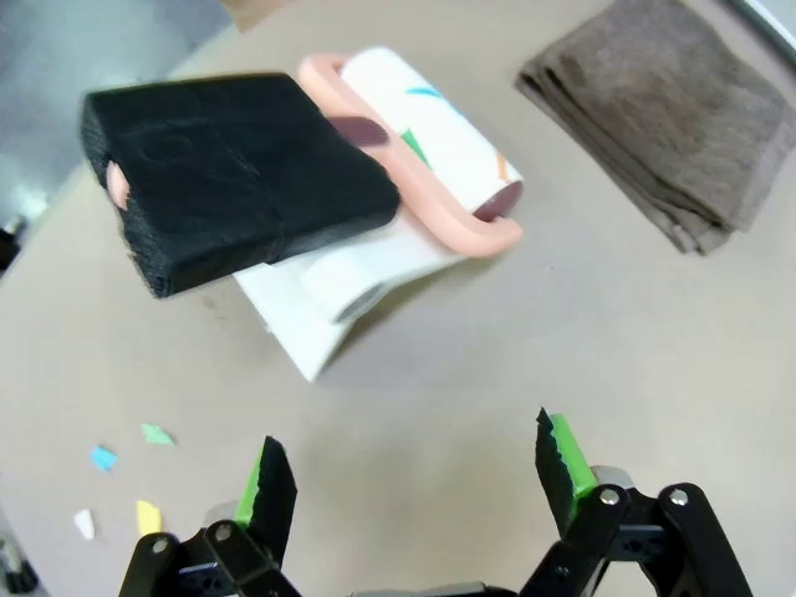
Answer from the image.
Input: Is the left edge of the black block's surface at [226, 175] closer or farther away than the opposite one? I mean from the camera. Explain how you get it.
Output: Normal (right, down, forward): [0.52, -0.48, -0.71]
Result: Closer
